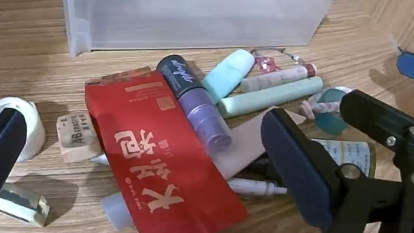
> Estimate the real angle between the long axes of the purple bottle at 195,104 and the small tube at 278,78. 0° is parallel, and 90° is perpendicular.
88°.
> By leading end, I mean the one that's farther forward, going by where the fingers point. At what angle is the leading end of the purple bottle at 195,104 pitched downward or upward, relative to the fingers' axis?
Upward by 18°.
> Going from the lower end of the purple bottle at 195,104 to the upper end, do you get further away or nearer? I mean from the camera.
Further away.
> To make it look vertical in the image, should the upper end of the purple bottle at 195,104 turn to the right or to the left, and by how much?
Turn it to the right by 29°.
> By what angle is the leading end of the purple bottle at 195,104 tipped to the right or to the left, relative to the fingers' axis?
To the left by 16°.
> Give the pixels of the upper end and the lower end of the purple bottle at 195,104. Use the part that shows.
168,55 and 222,152
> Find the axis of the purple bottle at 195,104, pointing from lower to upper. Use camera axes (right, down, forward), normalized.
[-0.42, -0.74, 0.53]
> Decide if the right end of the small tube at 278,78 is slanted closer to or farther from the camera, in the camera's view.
Farther from the camera.
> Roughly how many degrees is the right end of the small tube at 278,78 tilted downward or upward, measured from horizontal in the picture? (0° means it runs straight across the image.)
Upward by 13°.
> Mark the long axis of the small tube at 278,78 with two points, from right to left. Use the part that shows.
316,68 and 240,86
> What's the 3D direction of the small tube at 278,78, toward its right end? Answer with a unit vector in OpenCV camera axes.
[0.91, -0.18, 0.38]
